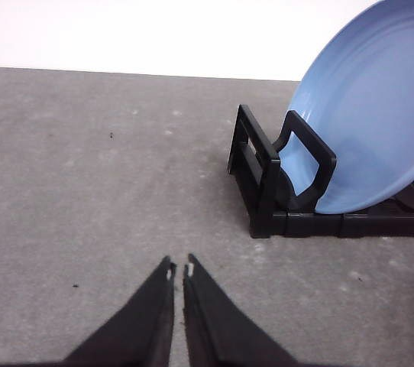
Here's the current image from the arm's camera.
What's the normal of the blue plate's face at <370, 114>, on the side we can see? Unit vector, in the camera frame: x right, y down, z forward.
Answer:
x=-0.91, y=-0.24, z=-0.33
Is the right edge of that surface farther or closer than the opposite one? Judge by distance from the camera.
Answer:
closer
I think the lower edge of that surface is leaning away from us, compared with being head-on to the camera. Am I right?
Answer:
nope
